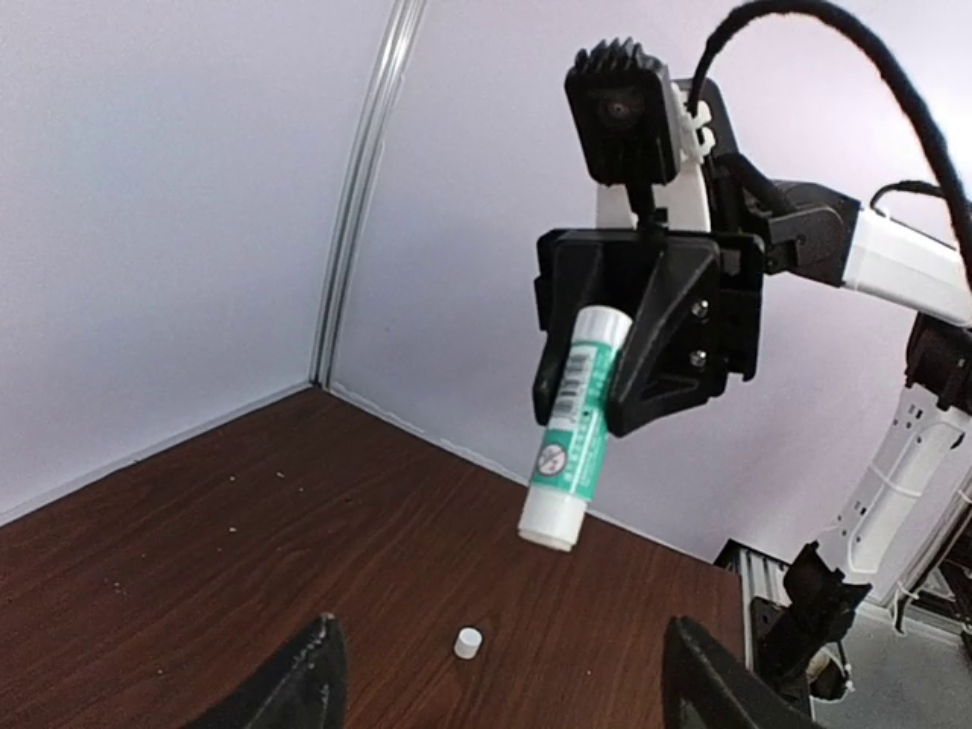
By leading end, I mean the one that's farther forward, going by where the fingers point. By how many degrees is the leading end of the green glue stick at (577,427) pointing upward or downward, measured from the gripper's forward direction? 48° up
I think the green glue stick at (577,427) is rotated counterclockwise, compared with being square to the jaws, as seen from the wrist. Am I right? no
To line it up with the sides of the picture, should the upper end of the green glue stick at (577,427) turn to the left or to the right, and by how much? turn it 13° left
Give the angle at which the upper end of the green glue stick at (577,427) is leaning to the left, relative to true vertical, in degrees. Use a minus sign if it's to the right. 9
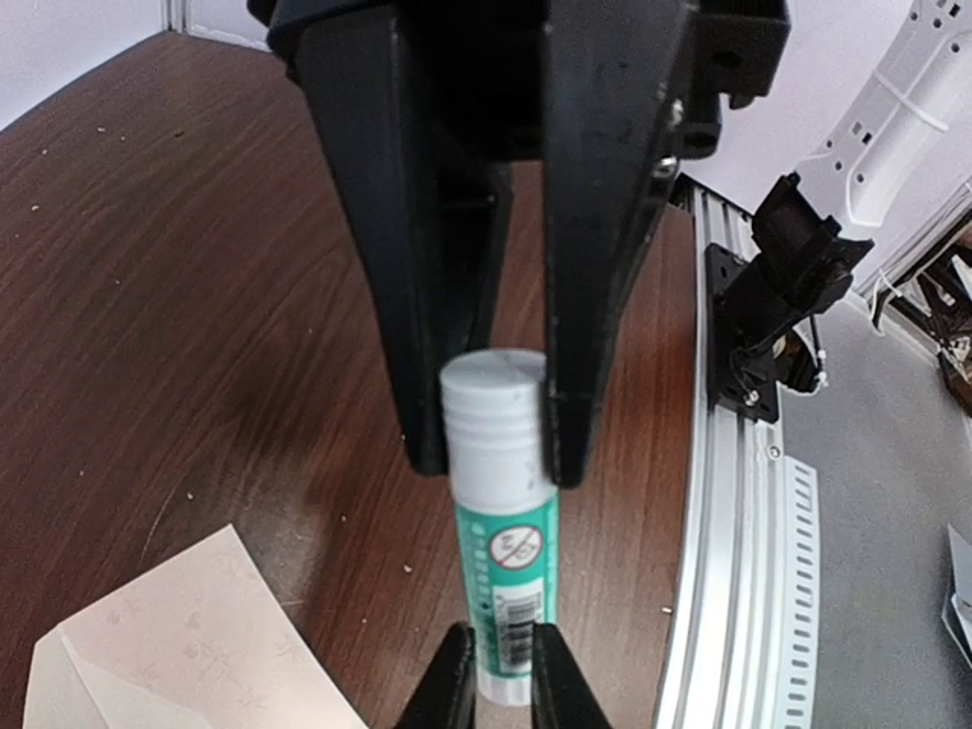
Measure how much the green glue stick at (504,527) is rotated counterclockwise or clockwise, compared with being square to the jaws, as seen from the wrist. 2° CCW
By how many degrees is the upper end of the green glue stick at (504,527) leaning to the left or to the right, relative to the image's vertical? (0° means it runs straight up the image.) 2° left
